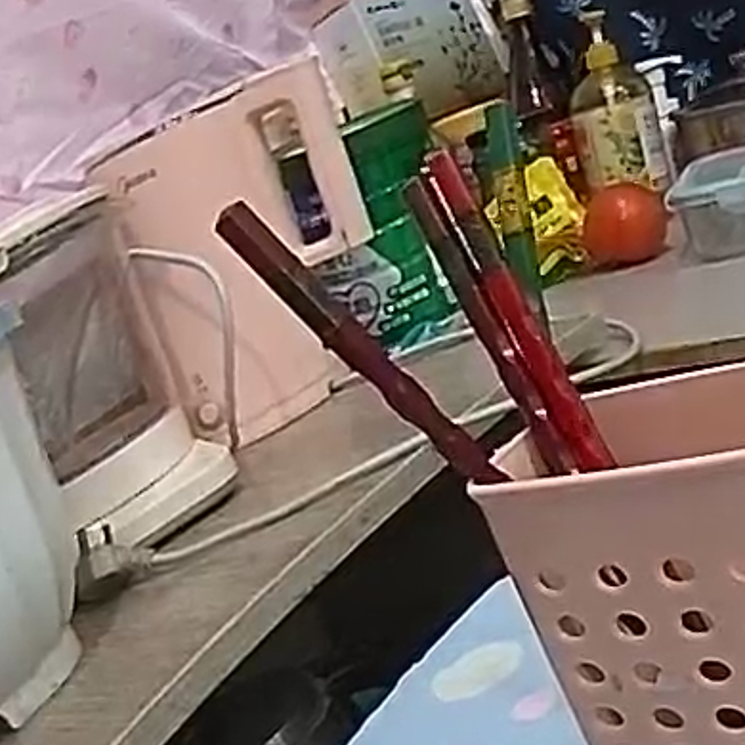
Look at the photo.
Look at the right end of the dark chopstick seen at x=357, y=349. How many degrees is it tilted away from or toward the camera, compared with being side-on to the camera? 12 degrees away
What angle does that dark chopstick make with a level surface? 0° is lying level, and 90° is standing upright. 67 degrees
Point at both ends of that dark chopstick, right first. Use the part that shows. x=498, y=486 and x=222, y=213
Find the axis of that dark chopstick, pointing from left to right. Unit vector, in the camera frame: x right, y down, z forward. [0.71, 0.67, 0.23]
